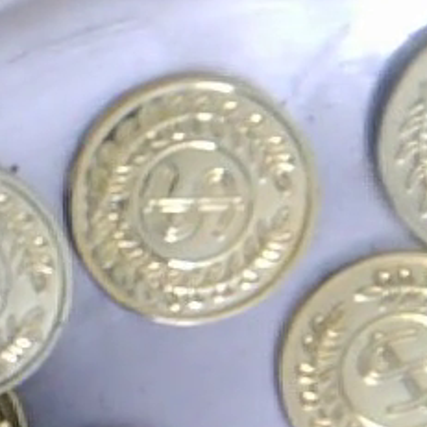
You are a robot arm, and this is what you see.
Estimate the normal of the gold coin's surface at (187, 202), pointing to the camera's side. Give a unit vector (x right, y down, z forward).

(0.25, 0.00, -0.97)

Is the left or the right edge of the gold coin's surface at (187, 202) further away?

Right

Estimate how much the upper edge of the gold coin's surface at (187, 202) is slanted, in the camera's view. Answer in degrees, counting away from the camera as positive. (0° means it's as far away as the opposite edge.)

1

